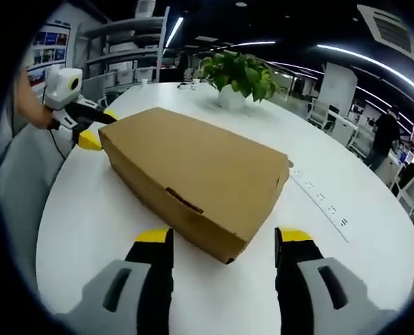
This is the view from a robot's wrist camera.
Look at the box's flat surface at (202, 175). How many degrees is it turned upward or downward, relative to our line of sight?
49° upward.
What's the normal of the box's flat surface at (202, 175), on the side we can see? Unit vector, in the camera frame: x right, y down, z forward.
[0.07, -0.78, -0.62]
